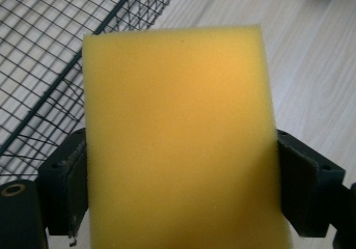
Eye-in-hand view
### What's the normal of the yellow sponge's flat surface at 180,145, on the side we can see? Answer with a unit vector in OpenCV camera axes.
(0.12, -0.04, -0.99)

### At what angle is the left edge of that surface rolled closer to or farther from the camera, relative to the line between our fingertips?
closer by 2°

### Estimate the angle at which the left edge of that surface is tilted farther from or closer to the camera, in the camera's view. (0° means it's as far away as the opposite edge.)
closer by 8°

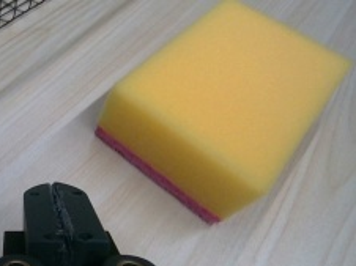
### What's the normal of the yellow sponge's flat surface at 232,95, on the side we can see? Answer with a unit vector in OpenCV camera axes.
(0.43, -0.59, -0.68)

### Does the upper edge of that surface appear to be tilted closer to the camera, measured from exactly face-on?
no

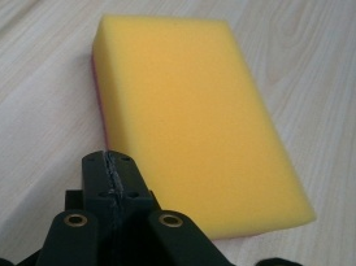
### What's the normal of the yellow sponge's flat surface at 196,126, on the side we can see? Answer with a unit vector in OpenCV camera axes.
(0.43, -0.44, -0.79)

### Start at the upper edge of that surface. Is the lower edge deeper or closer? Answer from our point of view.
closer

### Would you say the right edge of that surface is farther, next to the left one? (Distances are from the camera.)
yes

